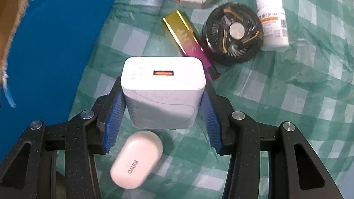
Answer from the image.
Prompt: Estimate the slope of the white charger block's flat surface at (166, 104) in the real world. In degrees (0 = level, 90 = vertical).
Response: 46 degrees.

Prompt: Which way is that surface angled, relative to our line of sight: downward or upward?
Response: Down.

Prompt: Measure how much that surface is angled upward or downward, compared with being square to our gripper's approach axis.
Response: 20 degrees down.

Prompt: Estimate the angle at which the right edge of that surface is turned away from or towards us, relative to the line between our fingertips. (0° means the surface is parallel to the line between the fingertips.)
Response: 2 degrees towards.

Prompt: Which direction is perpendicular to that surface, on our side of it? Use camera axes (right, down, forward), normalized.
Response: x=0.03, y=0.82, z=-0.57

